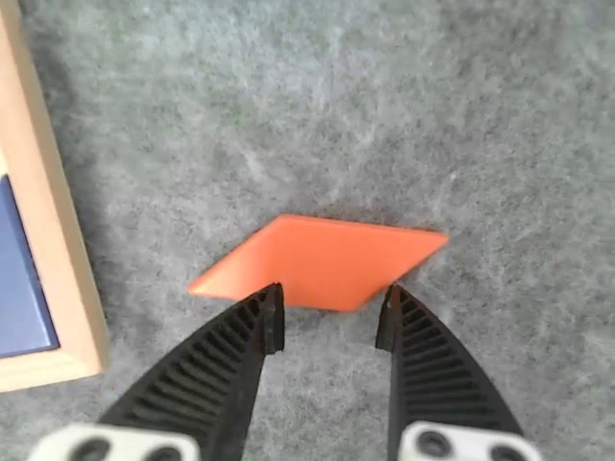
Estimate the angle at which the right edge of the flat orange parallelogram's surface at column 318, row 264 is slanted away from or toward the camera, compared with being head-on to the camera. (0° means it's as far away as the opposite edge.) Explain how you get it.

Normal (right, down, forward): x=0.03, y=0.21, z=-0.98
Result: away by 3 degrees

